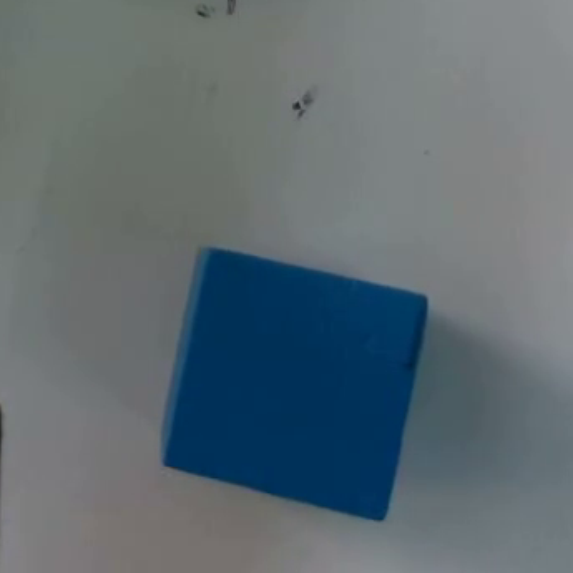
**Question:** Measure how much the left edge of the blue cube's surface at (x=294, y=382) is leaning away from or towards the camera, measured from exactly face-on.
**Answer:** 6° towards.

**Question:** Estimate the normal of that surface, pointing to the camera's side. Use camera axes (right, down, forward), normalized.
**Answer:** [0.10, 0.00, -0.99]

